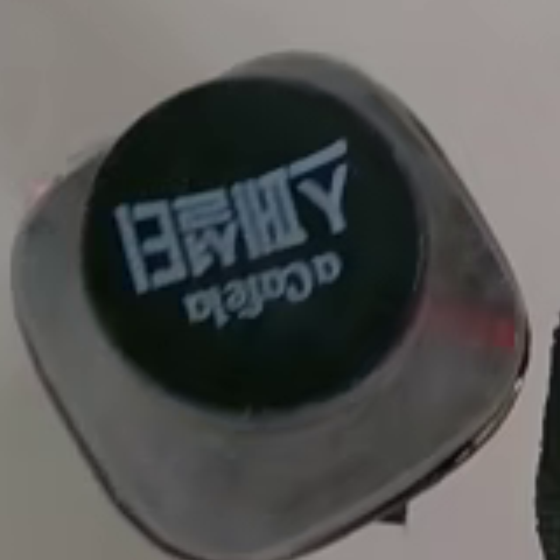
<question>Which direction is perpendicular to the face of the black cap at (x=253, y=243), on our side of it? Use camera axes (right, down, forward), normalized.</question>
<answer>[-0.04, -0.15, -0.99]</answer>
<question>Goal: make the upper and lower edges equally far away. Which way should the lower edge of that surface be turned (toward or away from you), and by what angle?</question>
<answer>turn it away from me by 10°</answer>
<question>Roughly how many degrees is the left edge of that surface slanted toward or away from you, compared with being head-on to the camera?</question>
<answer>away from me by 3°</answer>
